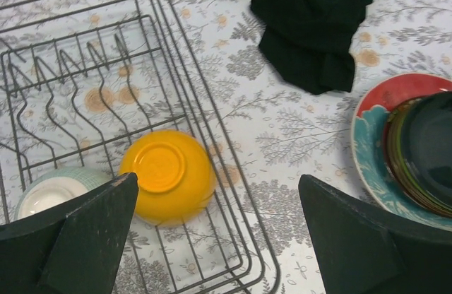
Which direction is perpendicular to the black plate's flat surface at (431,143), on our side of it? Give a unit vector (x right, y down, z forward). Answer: [0.07, -0.25, -0.97]
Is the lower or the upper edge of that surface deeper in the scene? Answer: Upper
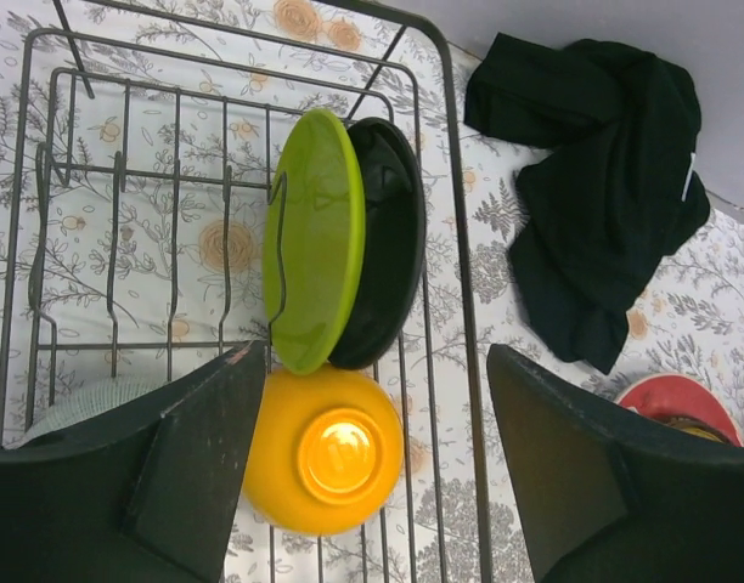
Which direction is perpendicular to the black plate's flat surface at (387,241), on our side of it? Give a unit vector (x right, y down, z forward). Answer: [-0.78, -0.05, -0.63]
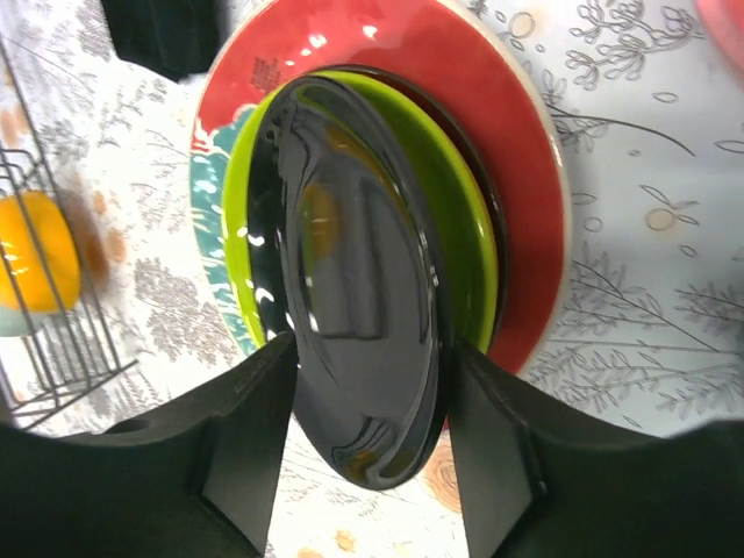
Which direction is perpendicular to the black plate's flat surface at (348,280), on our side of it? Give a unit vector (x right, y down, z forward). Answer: [-0.78, 0.14, -0.61]
